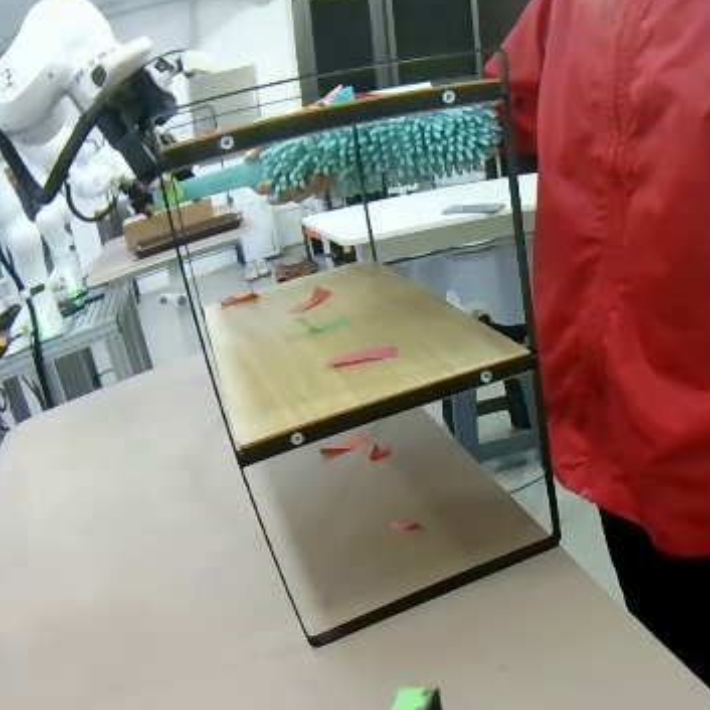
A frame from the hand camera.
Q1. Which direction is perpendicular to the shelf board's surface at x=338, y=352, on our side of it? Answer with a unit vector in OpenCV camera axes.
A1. x=-0.22, y=-0.92, z=-0.33

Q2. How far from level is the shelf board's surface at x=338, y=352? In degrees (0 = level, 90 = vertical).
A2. 1°

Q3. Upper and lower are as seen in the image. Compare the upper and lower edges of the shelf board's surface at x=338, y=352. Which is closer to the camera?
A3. lower

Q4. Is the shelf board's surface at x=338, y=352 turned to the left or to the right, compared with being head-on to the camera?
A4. left

